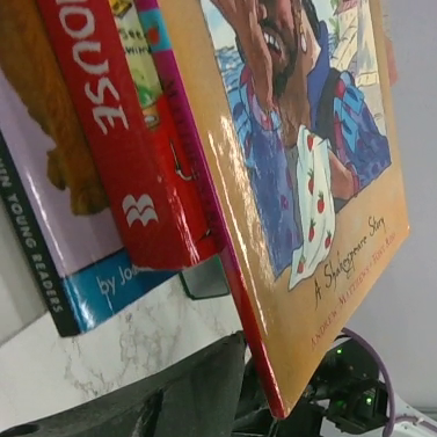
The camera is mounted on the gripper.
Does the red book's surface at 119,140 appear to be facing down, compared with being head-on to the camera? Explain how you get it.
Normal (right, down, forward): (-0.44, 0.30, -0.85)
Result: yep
